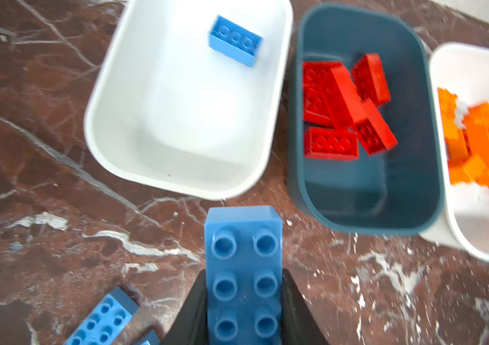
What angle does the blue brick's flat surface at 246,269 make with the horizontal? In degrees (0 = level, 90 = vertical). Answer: 13°.
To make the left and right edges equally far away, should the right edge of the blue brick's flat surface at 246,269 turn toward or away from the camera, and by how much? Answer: Turn it 5° toward the camera.
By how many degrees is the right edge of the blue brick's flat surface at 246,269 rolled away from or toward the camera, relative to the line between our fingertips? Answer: 3° away from the camera.
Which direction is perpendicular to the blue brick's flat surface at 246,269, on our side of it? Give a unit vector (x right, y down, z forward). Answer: x=0.07, y=0.06, z=-1.00
